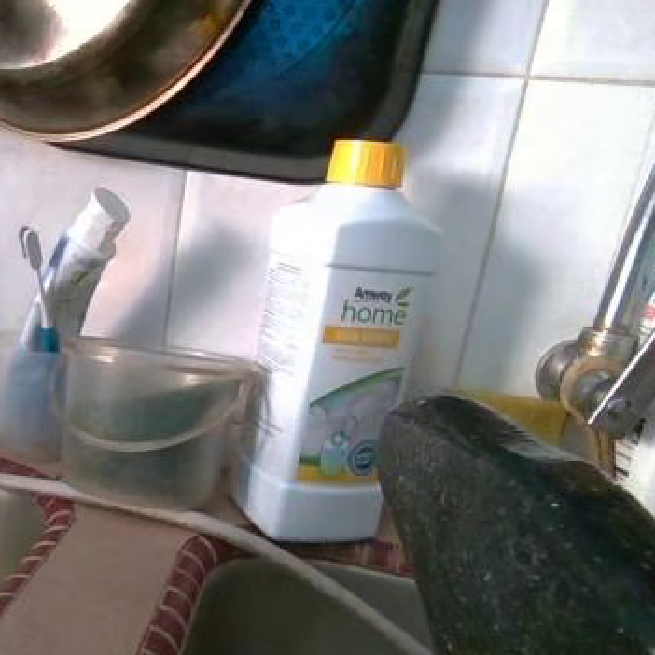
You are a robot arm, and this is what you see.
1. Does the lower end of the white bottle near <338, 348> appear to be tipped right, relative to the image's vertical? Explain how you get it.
Ends: lower <297, 544>; upper <380, 142>
Result: No.
